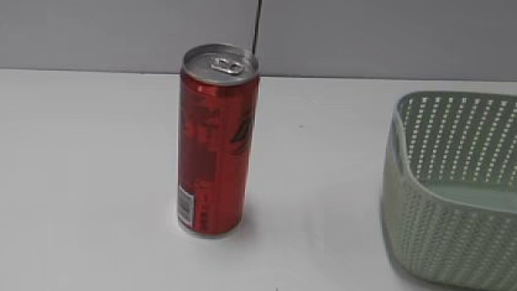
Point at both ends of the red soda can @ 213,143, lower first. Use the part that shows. 209,236 and 218,44
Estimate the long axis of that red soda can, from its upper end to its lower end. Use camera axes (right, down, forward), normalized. x=-0.08, y=0.81, z=0.58
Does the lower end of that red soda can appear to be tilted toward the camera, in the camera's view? no
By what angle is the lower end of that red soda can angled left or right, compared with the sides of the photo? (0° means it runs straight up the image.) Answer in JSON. {"direction": "left", "degrees": 3}
